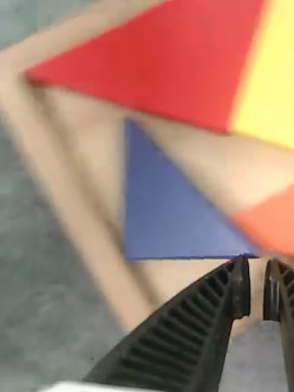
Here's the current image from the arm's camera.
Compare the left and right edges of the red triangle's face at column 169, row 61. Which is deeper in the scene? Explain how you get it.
Normal (right, down, forward): (-0.21, -0.01, -0.98)
Result: The left edge

